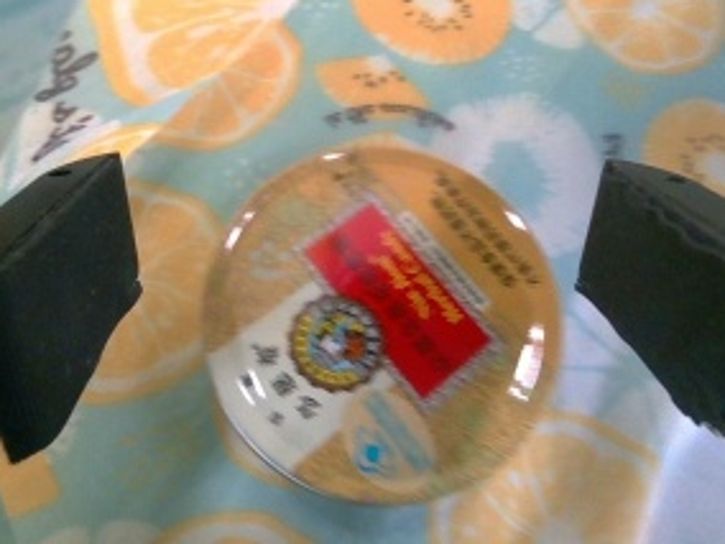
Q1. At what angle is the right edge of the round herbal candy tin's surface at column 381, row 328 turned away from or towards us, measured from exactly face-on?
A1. 8° away

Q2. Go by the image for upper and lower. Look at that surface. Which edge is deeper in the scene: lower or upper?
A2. upper

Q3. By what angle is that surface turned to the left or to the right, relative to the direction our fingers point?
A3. 2° right

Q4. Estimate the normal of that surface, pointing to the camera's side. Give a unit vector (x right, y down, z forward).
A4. x=0.10, y=-0.30, z=-0.95

